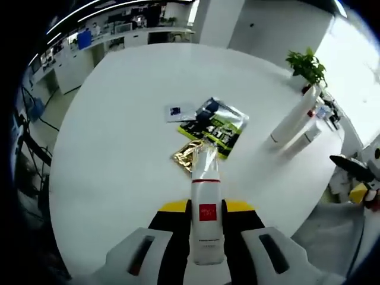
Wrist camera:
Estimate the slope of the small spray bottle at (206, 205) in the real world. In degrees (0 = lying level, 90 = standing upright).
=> 3 deg
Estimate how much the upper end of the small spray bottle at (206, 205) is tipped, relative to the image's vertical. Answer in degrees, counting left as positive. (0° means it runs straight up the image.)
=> 2
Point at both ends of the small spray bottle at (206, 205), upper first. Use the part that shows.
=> (204, 143) and (208, 264)
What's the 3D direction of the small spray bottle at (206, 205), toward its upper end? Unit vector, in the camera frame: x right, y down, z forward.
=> [0.02, -0.85, 0.52]
